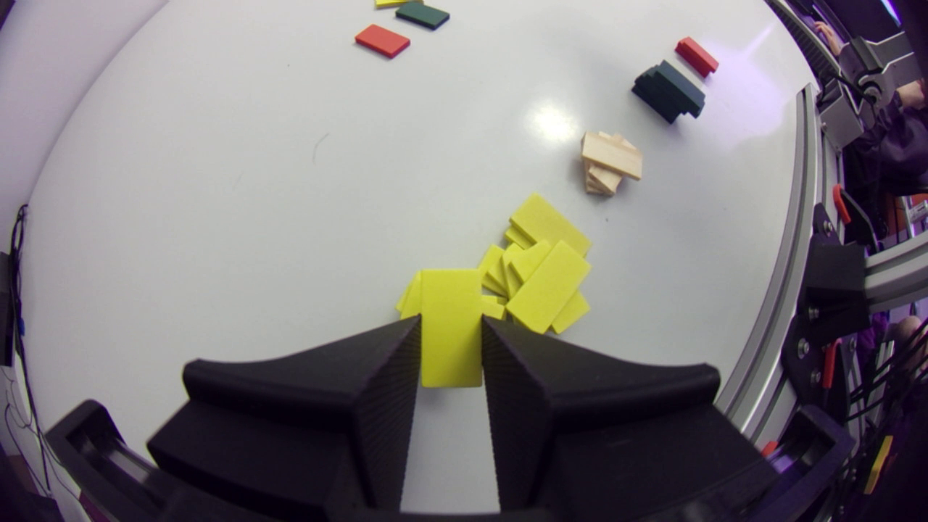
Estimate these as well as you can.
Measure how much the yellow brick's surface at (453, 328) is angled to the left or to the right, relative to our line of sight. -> 1 deg right
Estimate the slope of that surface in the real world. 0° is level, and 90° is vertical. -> 3 deg
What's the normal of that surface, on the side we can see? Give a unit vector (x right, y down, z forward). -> x=0.05, y=-0.14, z=-0.99
